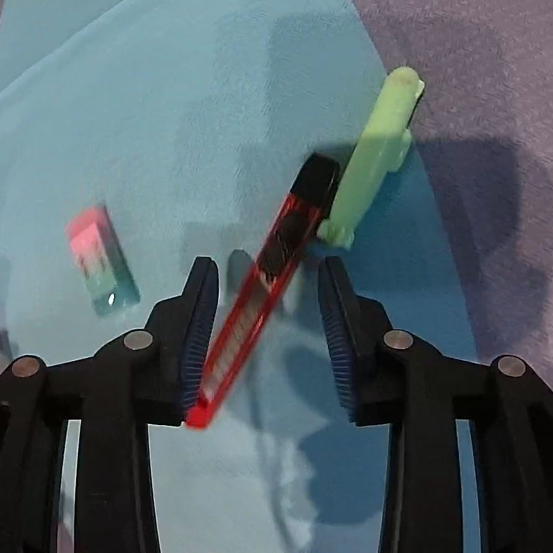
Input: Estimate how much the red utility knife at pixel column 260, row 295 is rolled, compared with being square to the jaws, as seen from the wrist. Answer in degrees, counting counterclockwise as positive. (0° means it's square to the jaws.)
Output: -26
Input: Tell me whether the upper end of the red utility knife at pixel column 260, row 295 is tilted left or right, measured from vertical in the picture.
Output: right
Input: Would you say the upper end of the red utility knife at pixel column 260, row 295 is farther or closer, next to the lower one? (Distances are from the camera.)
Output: closer
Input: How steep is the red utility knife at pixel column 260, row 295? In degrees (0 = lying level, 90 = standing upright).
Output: 3°
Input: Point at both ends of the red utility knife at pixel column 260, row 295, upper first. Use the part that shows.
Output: column 327, row 157 and column 190, row 428
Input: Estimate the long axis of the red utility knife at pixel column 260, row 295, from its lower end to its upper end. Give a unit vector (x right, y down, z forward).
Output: (0.43, -0.87, -0.25)
